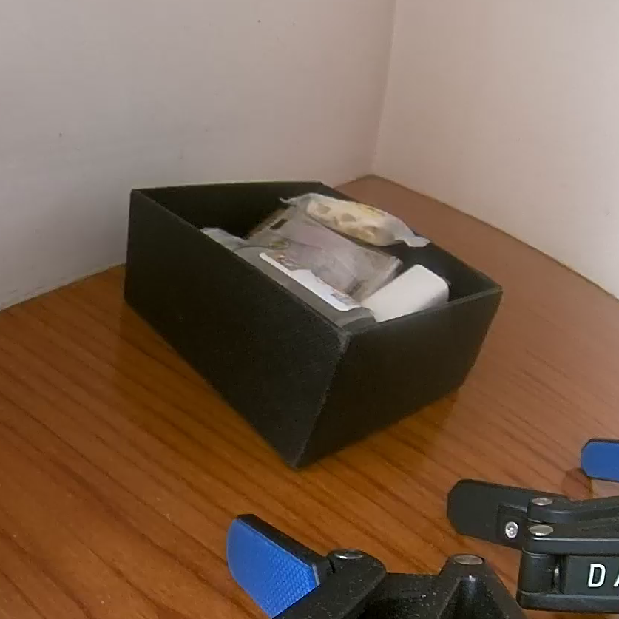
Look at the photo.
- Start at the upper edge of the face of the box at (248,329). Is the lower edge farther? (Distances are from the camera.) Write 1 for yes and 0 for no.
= 1
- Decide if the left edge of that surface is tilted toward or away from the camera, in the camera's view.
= away from the camera
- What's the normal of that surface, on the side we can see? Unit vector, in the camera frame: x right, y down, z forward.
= x=-0.67, y=0.18, z=-0.72
